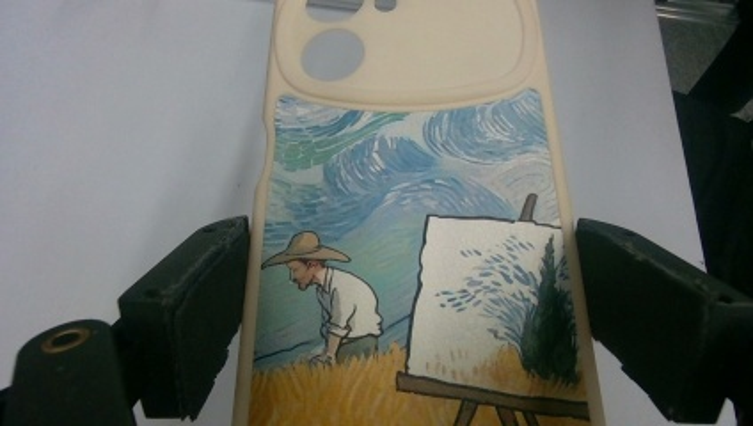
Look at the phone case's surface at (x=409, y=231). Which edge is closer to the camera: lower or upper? The lower edge.
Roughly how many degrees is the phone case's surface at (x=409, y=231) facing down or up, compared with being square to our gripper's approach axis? Up by 37°.
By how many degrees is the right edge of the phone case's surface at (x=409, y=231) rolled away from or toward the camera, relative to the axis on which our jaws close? Away from the camera by 1°.
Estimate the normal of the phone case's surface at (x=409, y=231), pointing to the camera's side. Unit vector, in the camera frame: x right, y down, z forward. x=0.01, y=-0.33, z=-0.94
